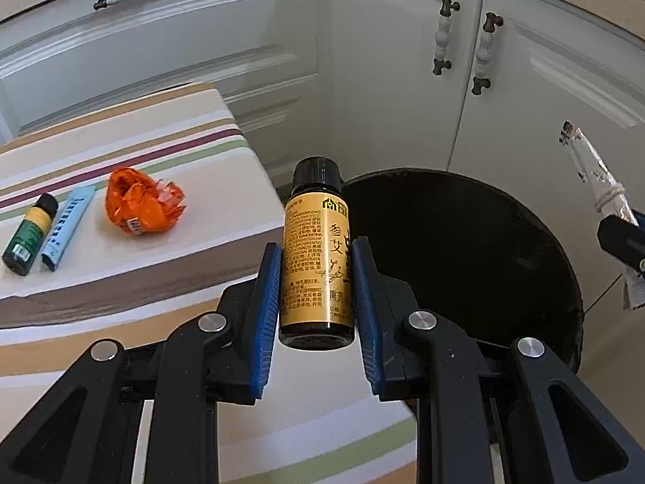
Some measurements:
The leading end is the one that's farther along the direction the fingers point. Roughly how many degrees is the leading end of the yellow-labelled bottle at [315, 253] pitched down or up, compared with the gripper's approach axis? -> 29° up
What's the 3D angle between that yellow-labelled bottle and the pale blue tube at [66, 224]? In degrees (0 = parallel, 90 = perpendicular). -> 17°
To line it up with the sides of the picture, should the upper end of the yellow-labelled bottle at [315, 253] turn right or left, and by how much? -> Turn it 1° right
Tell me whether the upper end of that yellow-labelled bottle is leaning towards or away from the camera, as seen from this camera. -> Away from the camera
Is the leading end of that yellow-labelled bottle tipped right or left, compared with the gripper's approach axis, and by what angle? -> 0°
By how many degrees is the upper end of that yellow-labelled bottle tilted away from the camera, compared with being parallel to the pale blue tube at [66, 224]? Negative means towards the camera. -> -13
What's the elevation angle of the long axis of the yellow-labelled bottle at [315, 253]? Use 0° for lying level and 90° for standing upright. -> 5°
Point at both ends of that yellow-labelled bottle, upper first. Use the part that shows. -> [314, 157] and [316, 350]
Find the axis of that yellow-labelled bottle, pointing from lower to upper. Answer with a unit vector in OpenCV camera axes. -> [-0.02, -0.84, 0.55]
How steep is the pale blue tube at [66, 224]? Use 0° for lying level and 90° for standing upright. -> 9°
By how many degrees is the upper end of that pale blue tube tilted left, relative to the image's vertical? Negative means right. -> -28
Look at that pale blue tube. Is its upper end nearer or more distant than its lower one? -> More distant
